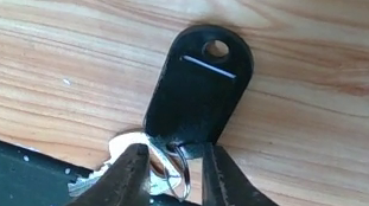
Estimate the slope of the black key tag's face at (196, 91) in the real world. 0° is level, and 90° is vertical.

4°

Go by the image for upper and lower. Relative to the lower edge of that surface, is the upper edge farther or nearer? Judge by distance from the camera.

Nearer

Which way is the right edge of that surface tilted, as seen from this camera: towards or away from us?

Towards us

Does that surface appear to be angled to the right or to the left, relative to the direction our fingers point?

To the left

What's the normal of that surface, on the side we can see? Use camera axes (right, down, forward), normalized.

[-0.38, 0.52, -0.77]

